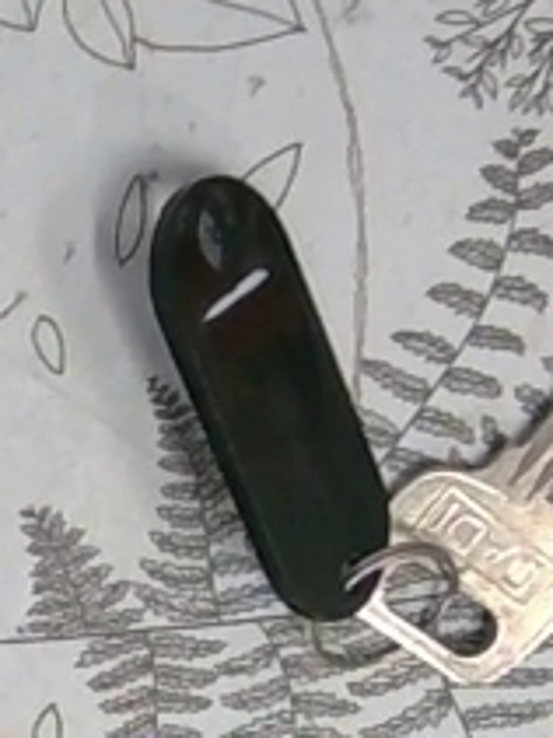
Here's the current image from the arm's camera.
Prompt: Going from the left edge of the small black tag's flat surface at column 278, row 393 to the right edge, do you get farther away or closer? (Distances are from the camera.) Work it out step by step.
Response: Normal (right, down, forward): (0.72, -0.12, -0.68)
Result: Farther away

